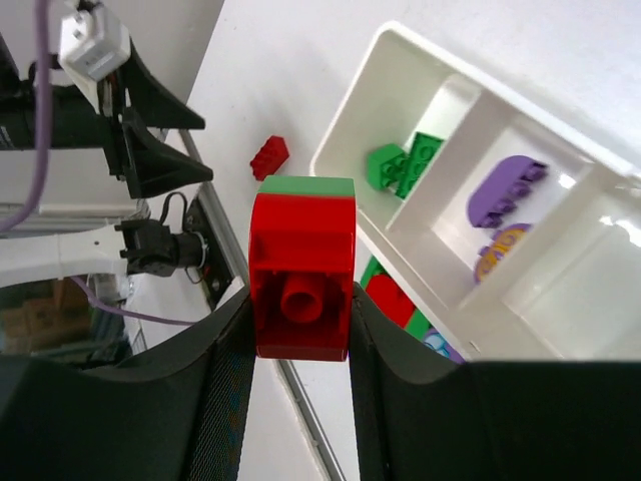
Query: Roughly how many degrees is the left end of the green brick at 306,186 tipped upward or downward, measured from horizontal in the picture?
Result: 3° up
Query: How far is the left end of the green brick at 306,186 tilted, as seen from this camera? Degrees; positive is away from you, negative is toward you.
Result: 3
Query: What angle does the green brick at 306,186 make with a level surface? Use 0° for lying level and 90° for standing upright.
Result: 47°
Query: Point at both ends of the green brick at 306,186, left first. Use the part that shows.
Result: 259,183 and 354,189
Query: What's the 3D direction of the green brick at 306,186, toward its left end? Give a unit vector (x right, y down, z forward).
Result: x=-1.00, y=-0.06, z=0.01
